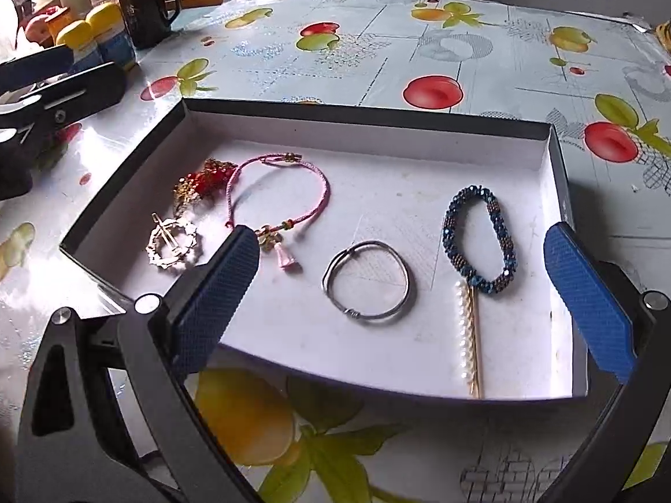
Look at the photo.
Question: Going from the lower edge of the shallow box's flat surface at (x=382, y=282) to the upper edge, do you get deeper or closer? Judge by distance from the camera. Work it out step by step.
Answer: Normal (right, down, forward): [-0.17, -0.52, -0.84]
Result: deeper

